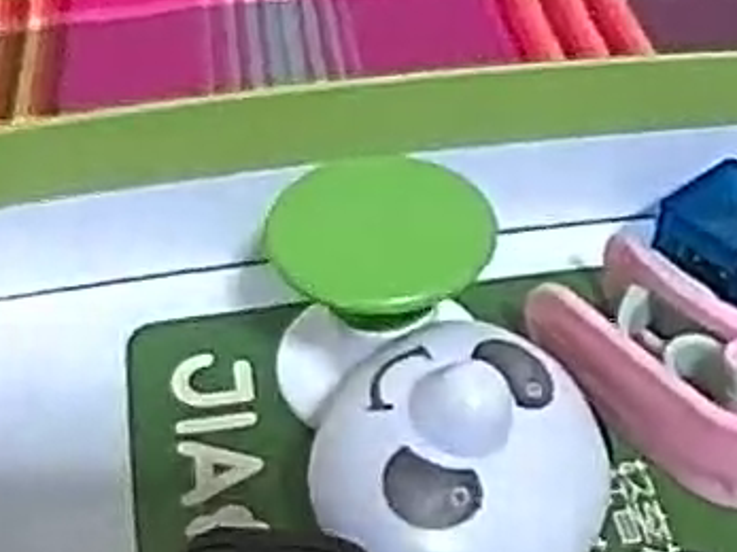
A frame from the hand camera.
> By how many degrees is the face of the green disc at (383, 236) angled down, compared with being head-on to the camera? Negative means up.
-48
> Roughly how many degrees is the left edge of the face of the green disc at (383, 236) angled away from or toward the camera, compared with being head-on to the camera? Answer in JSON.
{"direction": "none", "degrees": 0}
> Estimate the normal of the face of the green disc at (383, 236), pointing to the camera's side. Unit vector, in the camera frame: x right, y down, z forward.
x=-0.01, y=-0.73, z=-0.69
